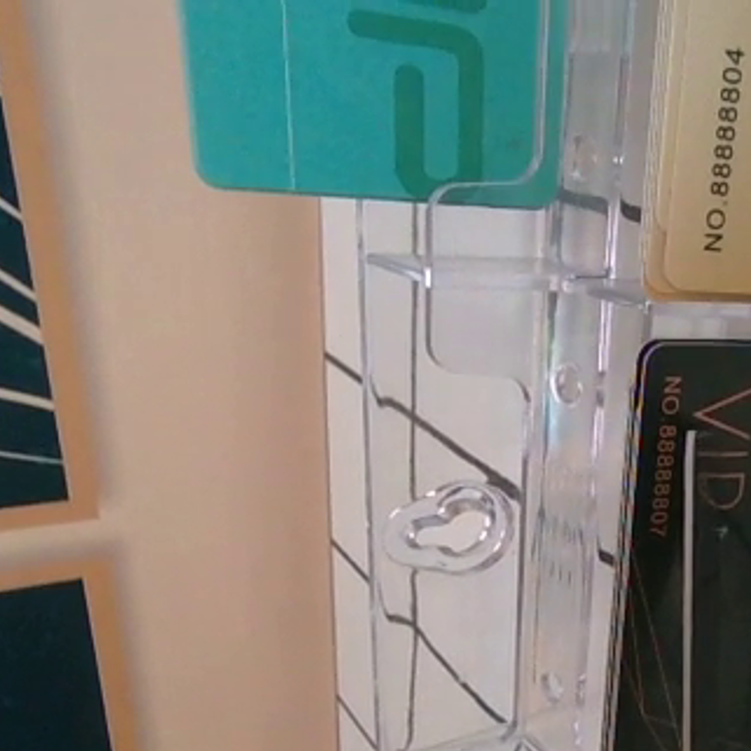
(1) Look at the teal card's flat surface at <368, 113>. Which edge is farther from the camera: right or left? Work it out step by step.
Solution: Normal (right, down, forward): (0.14, 0.30, -0.94)
Result: right
